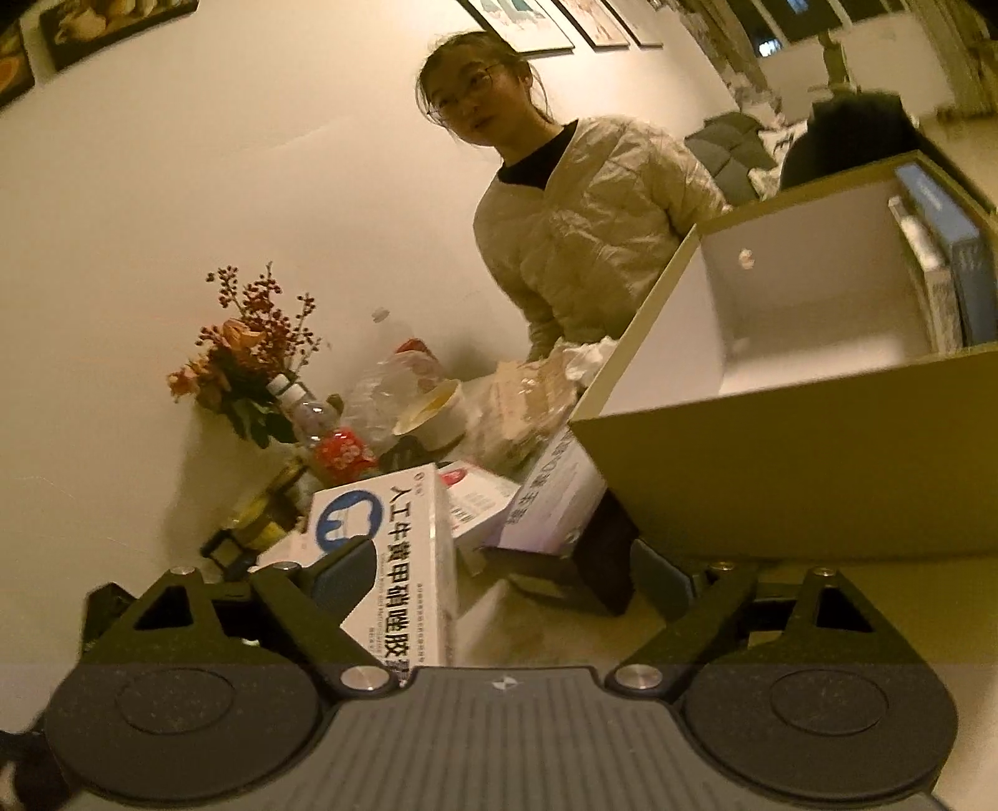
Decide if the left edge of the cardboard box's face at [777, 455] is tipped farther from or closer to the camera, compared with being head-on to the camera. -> Farther from the camera.
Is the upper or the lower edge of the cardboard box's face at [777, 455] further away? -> The lower edge.
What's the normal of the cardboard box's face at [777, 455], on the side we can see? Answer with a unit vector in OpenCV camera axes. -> (-0.51, 0.66, -0.55)
